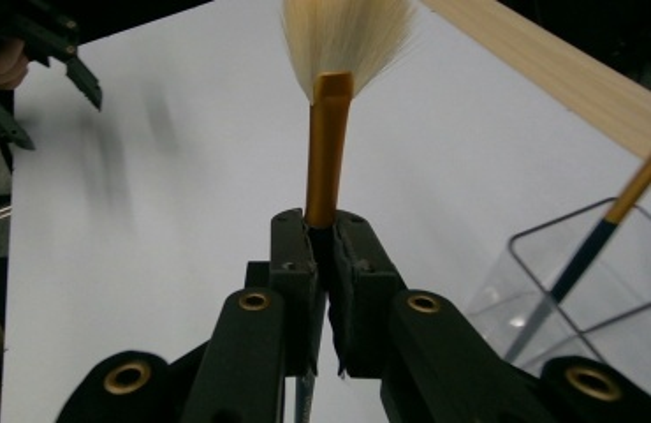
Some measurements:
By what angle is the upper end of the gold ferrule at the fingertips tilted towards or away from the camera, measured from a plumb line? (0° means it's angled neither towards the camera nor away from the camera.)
21° away from the camera.
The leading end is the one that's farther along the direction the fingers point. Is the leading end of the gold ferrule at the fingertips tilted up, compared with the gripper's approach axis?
No.
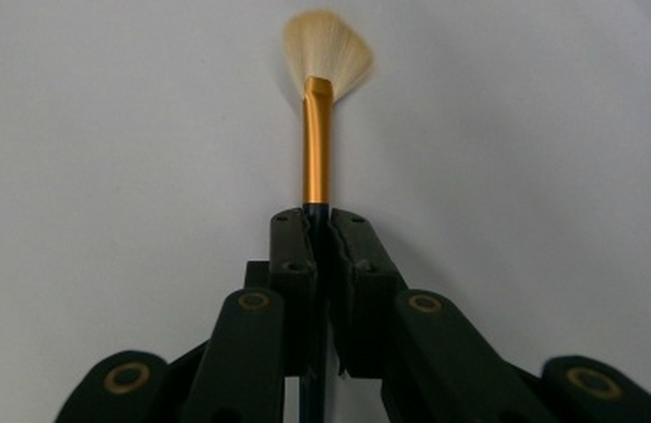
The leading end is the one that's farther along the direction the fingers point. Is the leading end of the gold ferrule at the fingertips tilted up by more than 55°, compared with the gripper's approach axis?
Yes.
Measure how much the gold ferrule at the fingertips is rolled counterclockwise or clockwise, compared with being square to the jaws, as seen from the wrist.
1° clockwise.
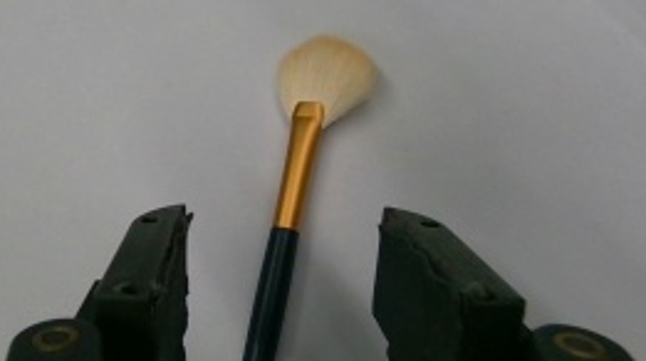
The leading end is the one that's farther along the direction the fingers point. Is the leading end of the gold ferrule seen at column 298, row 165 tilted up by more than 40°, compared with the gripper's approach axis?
Yes.
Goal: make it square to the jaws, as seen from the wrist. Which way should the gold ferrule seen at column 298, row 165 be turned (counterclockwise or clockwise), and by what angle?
Turn it 15° counterclockwise.
